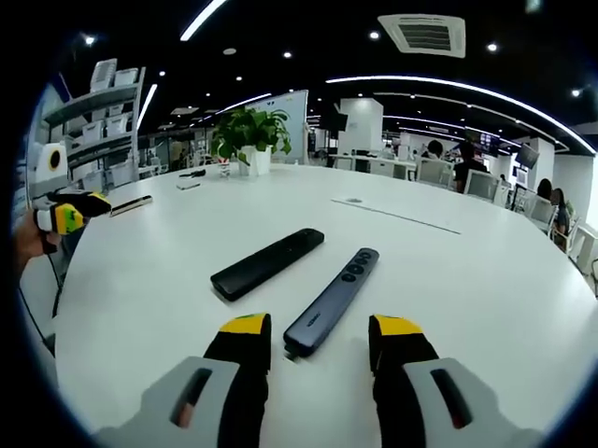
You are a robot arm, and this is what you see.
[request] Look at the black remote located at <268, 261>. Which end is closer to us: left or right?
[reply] Left.
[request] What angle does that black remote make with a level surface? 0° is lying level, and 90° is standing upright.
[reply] 0 degrees.
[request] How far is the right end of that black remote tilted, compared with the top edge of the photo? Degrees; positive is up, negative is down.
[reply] 31
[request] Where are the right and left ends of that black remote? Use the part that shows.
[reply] <321, 230> and <217, 292>
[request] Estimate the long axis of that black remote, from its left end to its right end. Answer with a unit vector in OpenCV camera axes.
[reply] [0.63, -0.30, 0.71]
